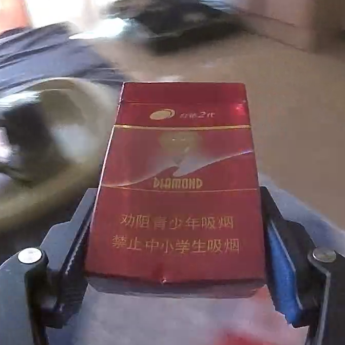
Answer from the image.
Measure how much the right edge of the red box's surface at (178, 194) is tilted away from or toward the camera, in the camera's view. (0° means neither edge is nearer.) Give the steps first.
Normal (right, down, forward): x=-0.05, y=-0.52, z=-0.85
Result: 2 deg toward
